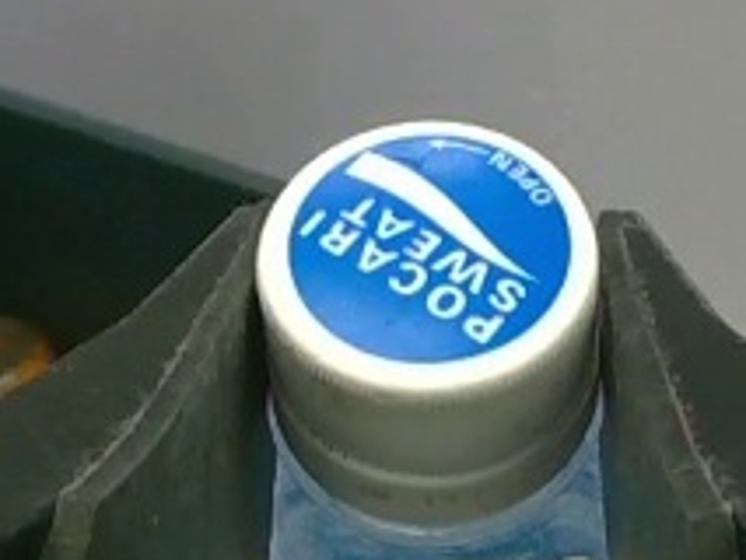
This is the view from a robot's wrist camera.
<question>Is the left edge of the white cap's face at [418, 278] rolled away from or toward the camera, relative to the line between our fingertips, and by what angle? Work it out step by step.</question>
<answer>Normal (right, down, forward): x=-0.06, y=-0.52, z=-0.86
Line between the fingertips: x=1.00, y=0.01, z=-0.10
Result: 1 deg toward</answer>
